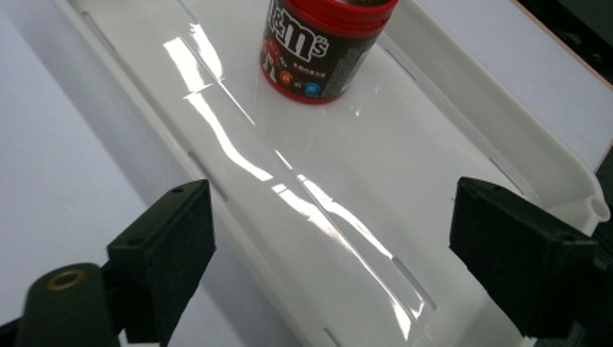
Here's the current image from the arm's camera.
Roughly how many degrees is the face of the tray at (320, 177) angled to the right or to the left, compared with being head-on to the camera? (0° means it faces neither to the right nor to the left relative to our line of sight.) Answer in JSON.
{"direction": "right", "degrees": 18}

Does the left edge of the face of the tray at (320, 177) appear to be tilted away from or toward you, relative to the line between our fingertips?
toward

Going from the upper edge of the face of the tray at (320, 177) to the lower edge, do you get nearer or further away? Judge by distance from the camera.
nearer

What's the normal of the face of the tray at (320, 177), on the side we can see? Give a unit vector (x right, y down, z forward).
[0.25, -0.39, -0.89]

